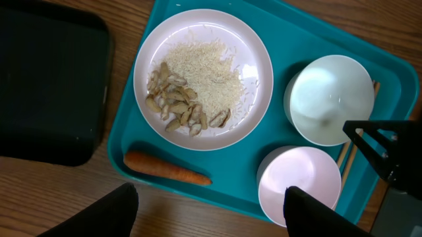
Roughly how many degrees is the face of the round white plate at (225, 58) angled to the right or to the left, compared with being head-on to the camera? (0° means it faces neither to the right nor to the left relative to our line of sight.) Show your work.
Normal (right, down, forward): [0.14, 0.11, -0.98]
Result: to the right by 12°
